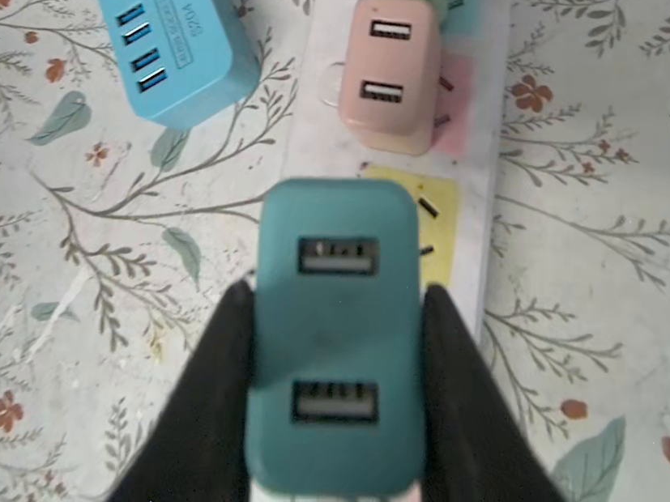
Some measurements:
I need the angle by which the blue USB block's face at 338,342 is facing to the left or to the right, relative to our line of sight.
to the left by 3 deg
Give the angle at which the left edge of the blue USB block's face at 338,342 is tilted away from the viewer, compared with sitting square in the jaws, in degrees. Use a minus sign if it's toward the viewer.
3
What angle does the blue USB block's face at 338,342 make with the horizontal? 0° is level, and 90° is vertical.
10 deg
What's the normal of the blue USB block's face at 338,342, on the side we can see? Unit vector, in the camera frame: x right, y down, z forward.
(-0.05, 0.05, -1.00)
